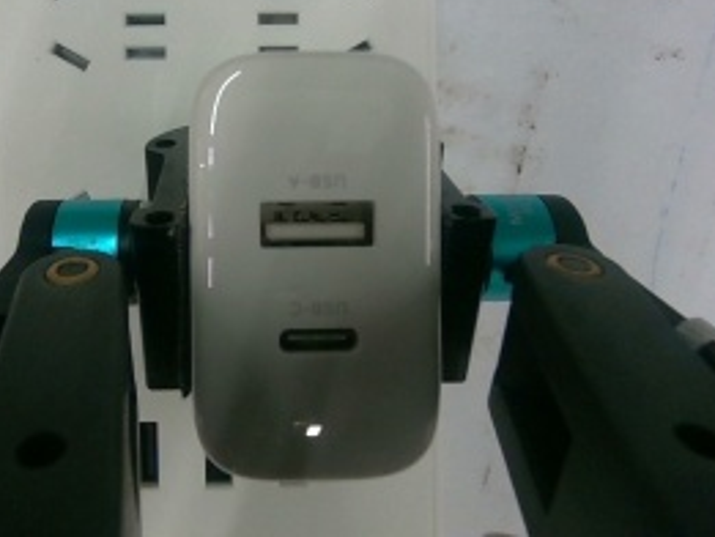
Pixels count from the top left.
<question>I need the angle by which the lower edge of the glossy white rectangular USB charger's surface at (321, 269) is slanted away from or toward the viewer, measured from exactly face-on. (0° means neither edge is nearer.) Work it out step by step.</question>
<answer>Normal (right, down, forward): x=0.13, y=0.12, z=-0.98
Result: Away by 7°.</answer>
